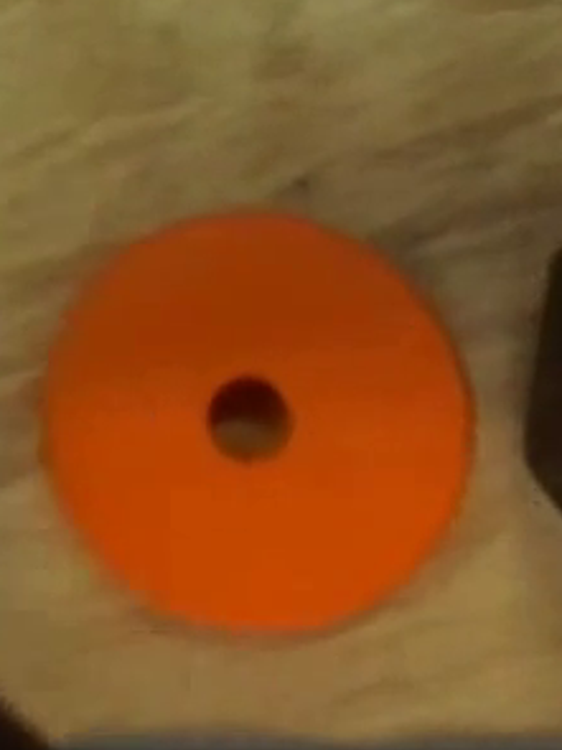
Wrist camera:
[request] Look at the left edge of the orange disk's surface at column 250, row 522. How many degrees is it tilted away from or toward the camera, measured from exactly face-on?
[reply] 5° toward
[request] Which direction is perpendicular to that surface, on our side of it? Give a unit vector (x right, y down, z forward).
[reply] [0.10, 0.07, -0.99]
